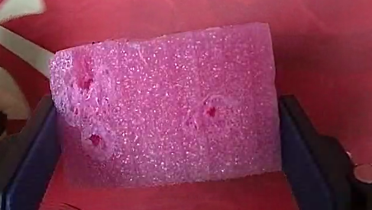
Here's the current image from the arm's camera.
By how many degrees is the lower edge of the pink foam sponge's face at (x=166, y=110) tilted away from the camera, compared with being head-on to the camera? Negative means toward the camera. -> 13
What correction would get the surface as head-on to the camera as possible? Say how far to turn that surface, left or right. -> turn it 7° right
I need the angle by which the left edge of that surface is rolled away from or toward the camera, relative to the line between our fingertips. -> 6° away
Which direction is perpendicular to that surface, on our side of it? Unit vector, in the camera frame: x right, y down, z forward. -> [-0.06, 0.22, -0.97]
